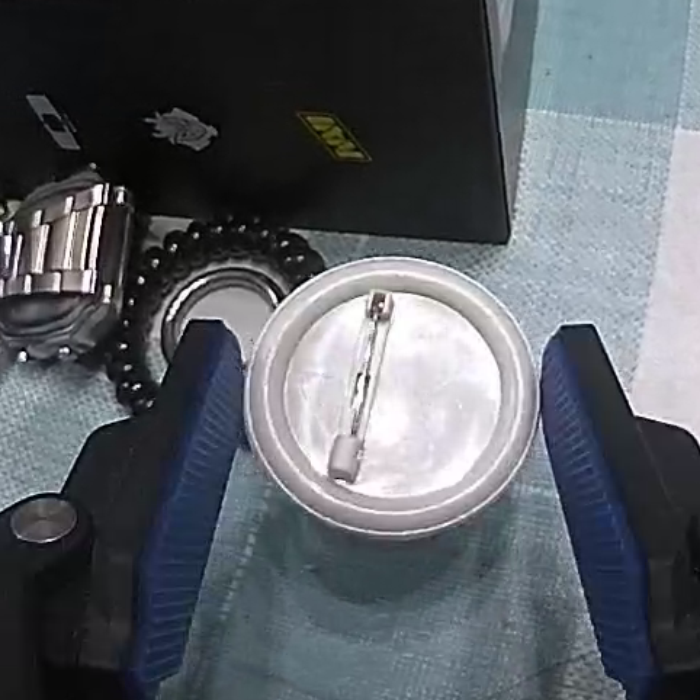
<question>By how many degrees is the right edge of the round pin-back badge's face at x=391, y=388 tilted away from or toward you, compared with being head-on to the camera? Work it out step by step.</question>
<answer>Normal (right, down, forward): (-0.10, -0.24, -0.97)
Result: Toward by 4°</answer>
